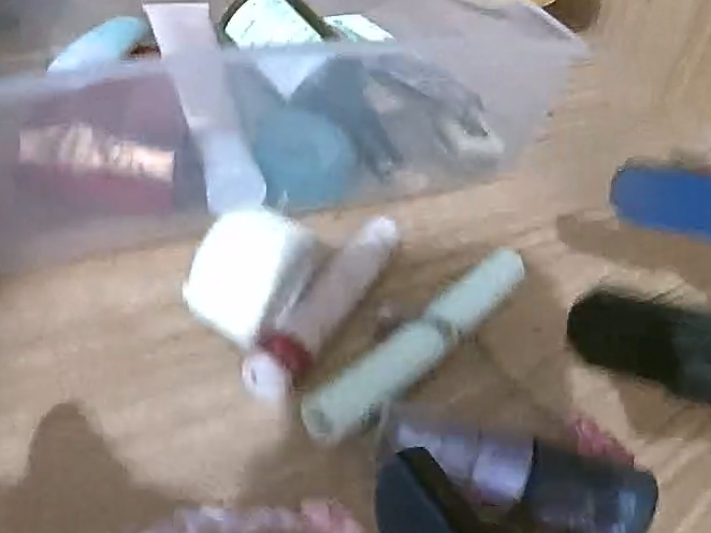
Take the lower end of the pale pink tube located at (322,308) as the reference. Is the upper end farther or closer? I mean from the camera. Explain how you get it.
Ends: upper (392,220); lower (250,393)
Axis, lower to upper (right, down, forward): x=0.43, y=-0.53, z=0.73
Result: Farther.

